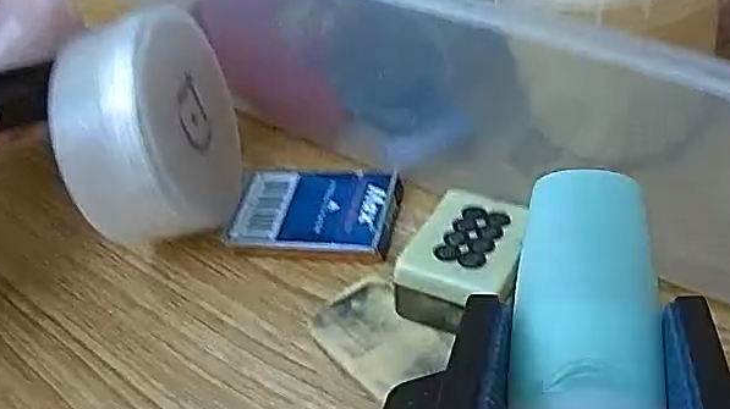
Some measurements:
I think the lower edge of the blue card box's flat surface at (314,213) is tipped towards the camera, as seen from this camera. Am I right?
yes
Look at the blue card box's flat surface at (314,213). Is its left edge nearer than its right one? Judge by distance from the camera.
no
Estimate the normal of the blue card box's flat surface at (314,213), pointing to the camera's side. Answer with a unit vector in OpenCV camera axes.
[-0.27, -0.63, -0.73]
